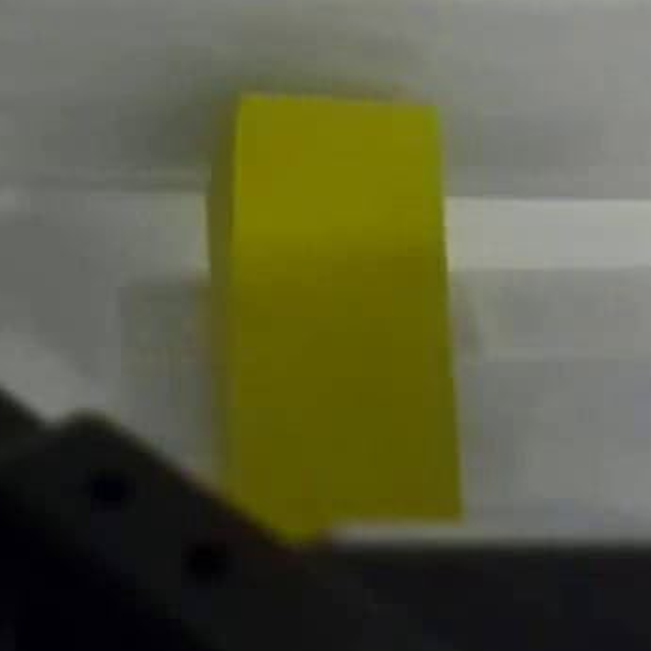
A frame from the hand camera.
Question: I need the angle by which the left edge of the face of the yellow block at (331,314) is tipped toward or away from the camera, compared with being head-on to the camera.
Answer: toward by 13 degrees

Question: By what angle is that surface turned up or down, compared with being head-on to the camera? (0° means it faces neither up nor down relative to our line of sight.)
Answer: up by 19 degrees

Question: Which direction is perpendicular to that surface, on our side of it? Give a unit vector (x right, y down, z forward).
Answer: (0.21, -0.31, -0.93)

